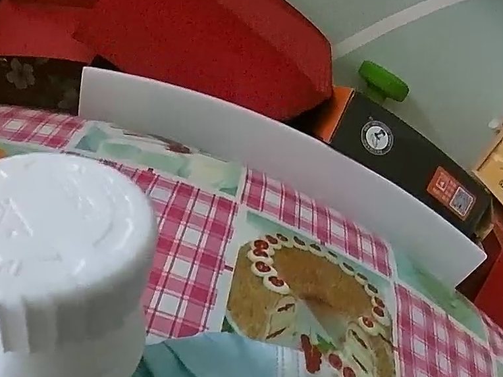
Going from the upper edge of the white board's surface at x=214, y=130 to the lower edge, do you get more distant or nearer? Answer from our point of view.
More distant
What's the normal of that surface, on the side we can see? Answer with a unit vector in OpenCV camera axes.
(-0.08, 0.32, -0.94)
